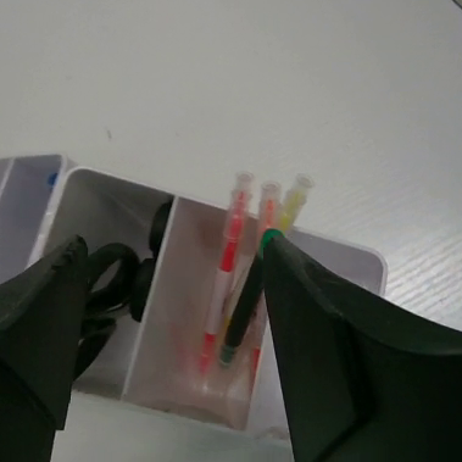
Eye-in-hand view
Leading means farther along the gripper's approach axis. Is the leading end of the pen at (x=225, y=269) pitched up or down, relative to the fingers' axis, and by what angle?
68° up
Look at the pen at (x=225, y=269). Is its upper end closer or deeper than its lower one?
closer
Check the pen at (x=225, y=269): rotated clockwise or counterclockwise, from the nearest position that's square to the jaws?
clockwise
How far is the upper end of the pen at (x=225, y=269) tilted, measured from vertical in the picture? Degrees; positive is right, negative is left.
13
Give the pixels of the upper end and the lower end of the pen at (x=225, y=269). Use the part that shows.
(x=247, y=172) and (x=202, y=372)
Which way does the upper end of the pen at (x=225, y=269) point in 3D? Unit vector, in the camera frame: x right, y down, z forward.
(0.19, -0.83, -0.53)
